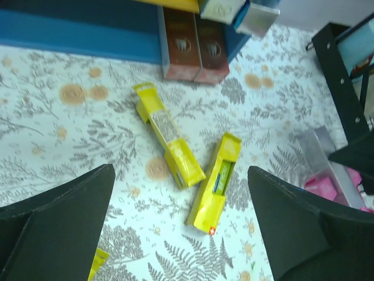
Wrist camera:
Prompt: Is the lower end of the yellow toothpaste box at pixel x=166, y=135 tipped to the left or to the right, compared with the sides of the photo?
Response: Right

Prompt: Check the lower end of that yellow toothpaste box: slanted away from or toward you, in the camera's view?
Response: Toward

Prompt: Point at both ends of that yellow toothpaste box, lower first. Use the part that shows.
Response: x=193, y=184 and x=139, y=84

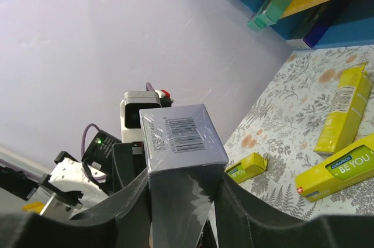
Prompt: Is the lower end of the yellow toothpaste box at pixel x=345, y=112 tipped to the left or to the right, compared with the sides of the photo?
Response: Left

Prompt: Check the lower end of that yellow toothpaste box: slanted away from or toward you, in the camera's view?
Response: Toward

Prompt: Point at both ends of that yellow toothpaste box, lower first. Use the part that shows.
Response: x=329, y=157 and x=363, y=62

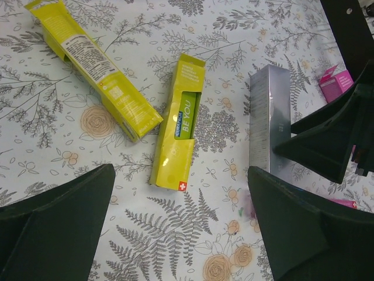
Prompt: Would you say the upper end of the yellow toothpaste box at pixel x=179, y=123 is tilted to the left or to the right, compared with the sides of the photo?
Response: Right

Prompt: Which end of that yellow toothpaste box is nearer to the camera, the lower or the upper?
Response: Lower

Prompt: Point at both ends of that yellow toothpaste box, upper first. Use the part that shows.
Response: x=192, y=55 and x=166, y=188

